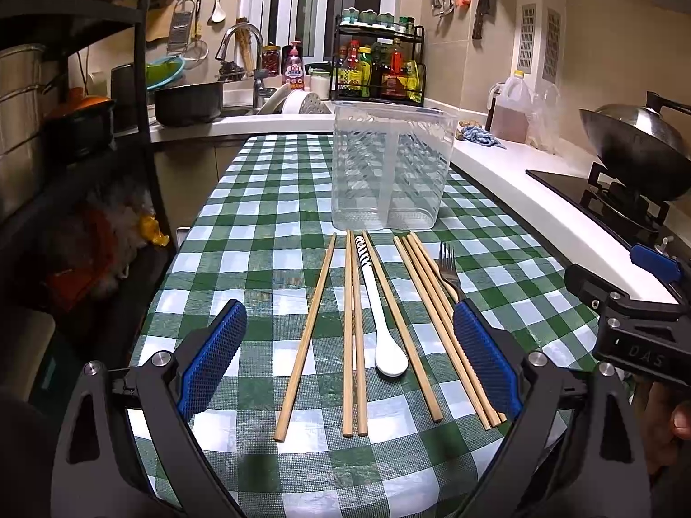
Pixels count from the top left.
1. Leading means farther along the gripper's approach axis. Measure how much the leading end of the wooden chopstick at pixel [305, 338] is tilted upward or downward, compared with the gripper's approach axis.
15° upward
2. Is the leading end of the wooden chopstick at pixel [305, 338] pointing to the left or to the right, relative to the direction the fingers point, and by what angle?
7° to the right
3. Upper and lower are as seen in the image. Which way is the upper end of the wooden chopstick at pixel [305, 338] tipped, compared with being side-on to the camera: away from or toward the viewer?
Away from the viewer
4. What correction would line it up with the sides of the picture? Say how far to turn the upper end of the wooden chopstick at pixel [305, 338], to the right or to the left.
Turn it 15° to the left
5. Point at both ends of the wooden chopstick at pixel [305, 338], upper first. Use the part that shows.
[335, 233] and [278, 441]
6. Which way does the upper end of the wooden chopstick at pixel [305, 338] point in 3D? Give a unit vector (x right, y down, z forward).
[0.12, -0.61, 0.78]
